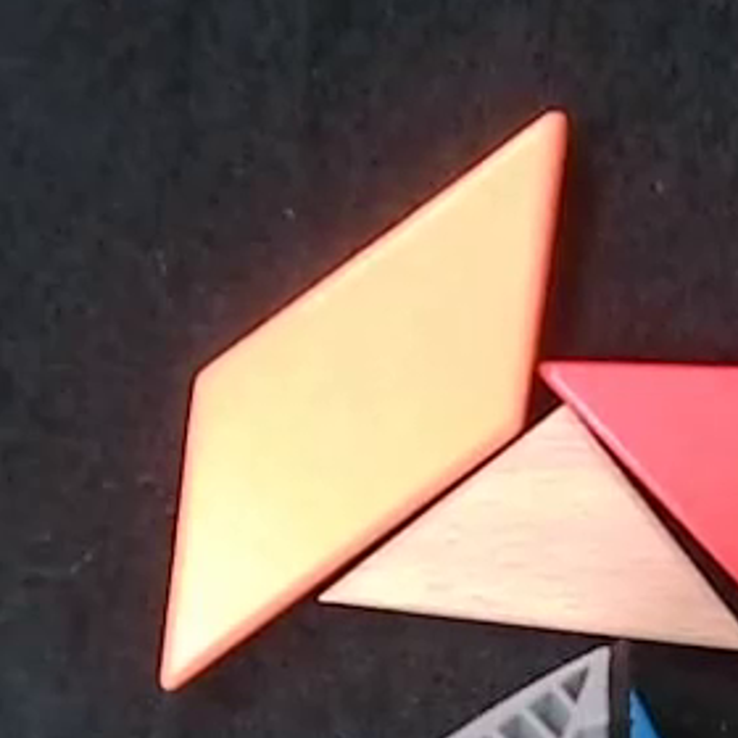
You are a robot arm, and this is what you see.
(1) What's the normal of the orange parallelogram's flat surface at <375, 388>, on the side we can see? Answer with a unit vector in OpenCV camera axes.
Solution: [-0.20, -0.07, -0.98]
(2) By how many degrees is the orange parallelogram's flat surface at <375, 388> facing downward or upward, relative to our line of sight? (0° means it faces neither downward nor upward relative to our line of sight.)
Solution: upward by 3°
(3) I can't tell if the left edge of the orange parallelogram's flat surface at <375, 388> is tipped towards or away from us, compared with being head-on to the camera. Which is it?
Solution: away from us
